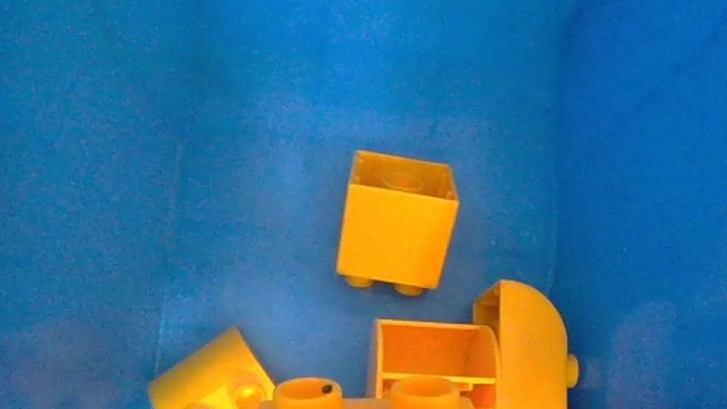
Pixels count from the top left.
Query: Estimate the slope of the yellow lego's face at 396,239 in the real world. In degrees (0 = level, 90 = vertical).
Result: 39 degrees.
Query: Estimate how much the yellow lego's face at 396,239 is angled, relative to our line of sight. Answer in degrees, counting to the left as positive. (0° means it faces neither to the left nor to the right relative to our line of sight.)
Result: 0
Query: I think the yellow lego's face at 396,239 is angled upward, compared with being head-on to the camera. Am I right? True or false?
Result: False.
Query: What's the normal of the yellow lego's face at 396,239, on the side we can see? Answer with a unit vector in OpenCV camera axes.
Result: [-0.04, 0.34, -0.94]
